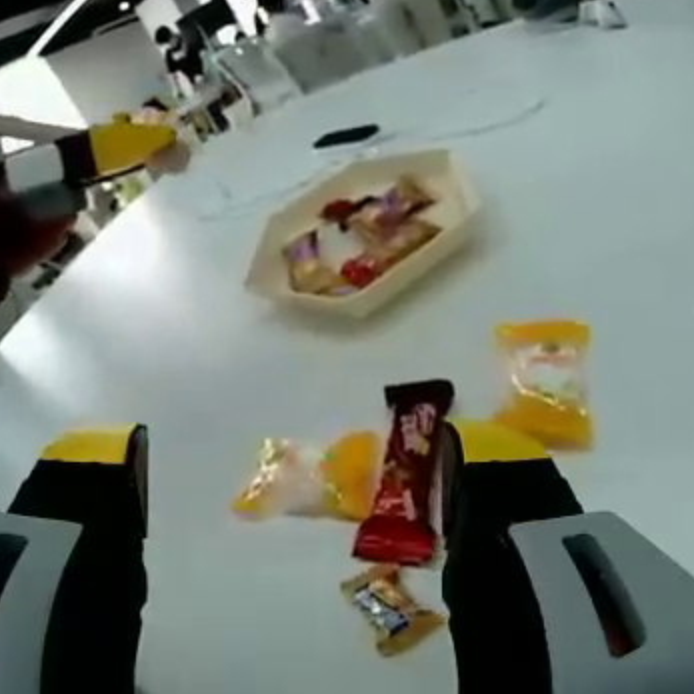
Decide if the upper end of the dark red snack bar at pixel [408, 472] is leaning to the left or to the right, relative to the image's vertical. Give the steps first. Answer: Ends: upper [421, 380]; lower [390, 563]
Result: right
